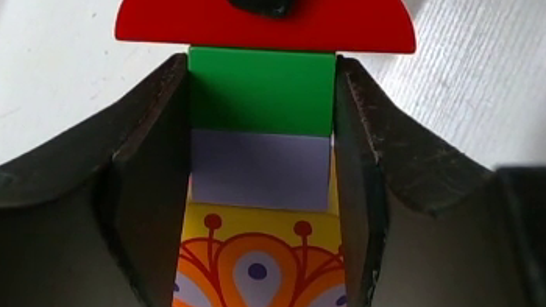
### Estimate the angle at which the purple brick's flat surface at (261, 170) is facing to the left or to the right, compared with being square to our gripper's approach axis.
Left by 3°

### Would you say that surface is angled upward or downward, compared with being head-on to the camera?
Down

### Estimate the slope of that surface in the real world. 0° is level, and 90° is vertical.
31°

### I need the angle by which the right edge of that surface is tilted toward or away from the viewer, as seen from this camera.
Toward by 6°

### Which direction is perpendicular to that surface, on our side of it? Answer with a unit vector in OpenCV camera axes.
[-0.07, 0.41, -0.91]

